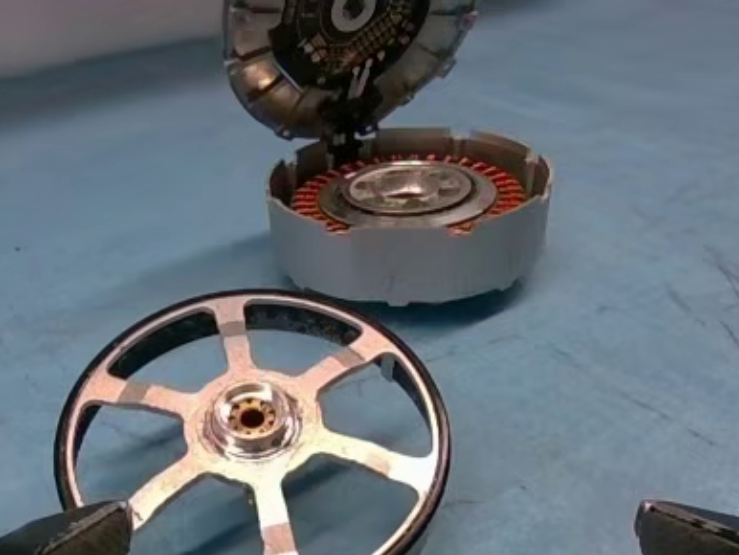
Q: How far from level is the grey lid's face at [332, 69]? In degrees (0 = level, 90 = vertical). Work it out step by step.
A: Normal (right, down, forward): x=0.40, y=0.49, z=-0.78
Up: x=-0.01, y=-0.88, z=-0.47
Result: 86°.
